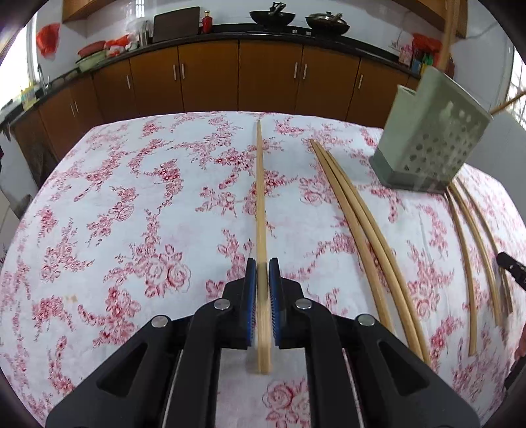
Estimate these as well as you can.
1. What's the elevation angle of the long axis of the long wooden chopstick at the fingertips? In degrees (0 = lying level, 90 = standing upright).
1 deg
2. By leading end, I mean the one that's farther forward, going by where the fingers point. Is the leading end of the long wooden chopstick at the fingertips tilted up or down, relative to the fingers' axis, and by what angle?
up by 36 deg
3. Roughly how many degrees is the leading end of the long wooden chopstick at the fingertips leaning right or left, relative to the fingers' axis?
left by 1 deg
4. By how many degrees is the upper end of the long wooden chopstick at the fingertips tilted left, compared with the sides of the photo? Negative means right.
1
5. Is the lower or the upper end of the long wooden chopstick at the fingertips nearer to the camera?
lower
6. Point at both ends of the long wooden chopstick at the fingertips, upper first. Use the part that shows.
(259, 119) and (265, 373)
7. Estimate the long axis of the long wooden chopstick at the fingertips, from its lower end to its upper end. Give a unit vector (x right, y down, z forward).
[-0.02, -0.78, 0.63]
